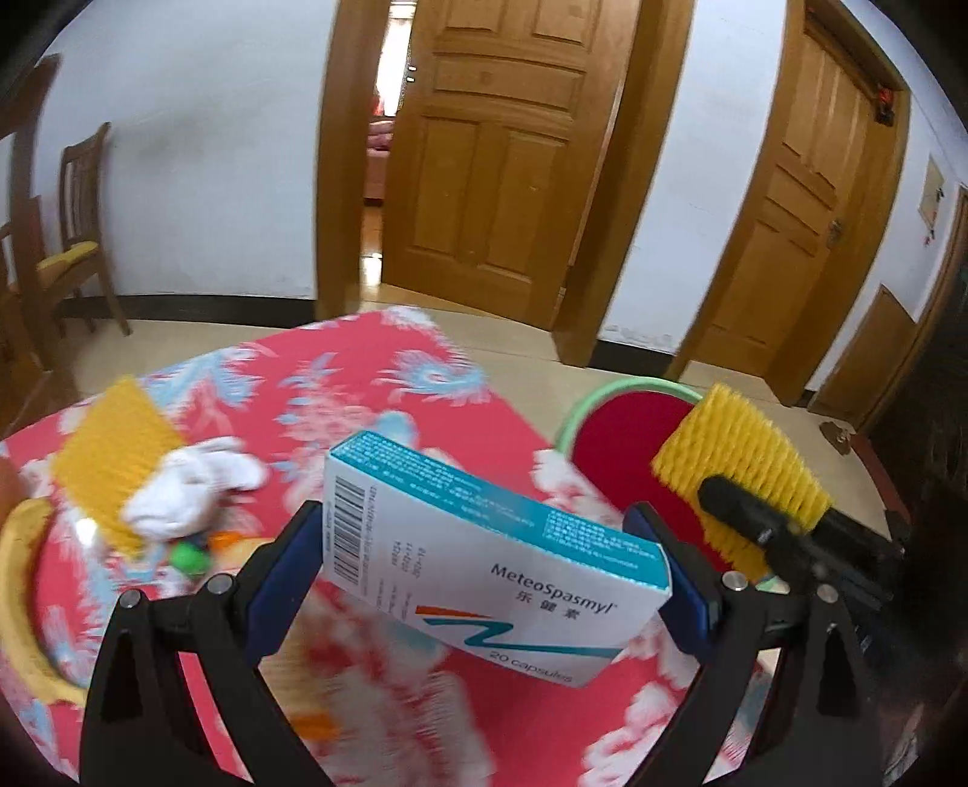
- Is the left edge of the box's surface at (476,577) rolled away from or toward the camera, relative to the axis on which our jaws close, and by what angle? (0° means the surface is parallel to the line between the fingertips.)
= 17° away
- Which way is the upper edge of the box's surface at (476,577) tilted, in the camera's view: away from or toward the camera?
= Toward
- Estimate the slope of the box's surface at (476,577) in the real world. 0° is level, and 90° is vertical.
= 69°
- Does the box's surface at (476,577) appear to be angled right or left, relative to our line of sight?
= Left
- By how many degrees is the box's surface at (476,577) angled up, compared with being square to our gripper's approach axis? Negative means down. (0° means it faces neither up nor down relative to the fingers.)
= -1
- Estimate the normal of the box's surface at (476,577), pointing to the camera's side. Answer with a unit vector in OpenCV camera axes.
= x=-0.26, y=0.25, z=-0.93
